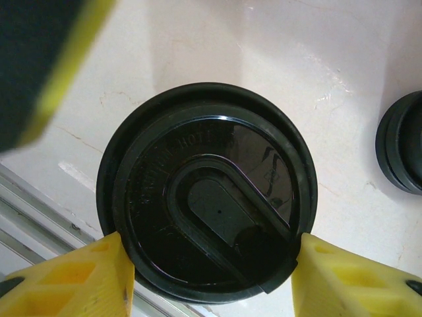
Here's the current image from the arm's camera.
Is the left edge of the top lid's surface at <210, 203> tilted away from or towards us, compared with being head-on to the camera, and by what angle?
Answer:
1° towards us
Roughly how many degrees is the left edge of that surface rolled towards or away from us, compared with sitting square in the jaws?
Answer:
1° towards us
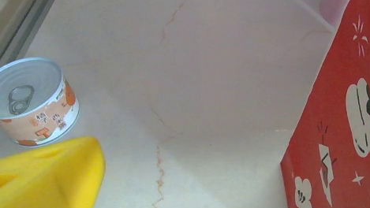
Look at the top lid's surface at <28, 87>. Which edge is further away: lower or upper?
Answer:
the upper edge
